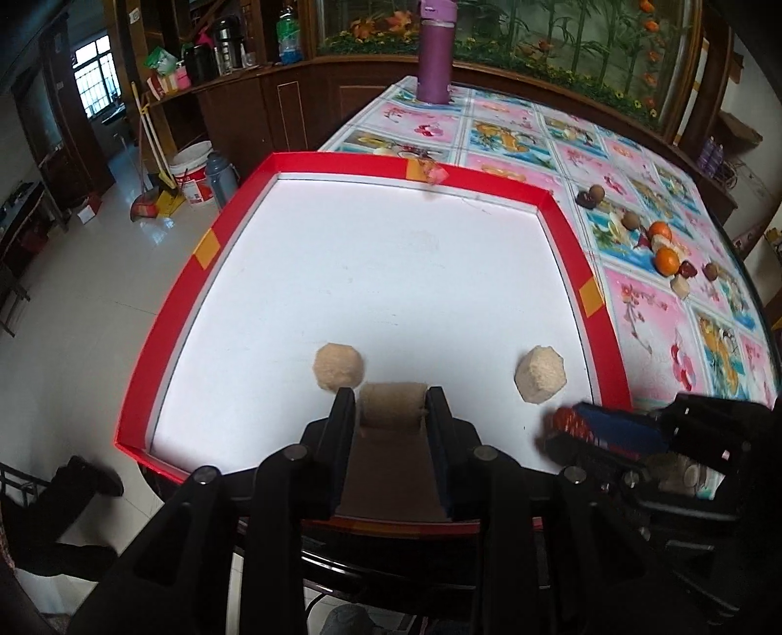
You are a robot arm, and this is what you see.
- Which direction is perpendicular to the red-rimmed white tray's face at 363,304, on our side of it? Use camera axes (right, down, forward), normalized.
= x=0.04, y=-0.55, z=-0.84
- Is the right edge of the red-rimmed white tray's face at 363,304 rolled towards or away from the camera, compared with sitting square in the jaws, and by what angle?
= 1 degree away
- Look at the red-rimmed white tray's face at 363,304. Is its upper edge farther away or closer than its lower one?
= farther away
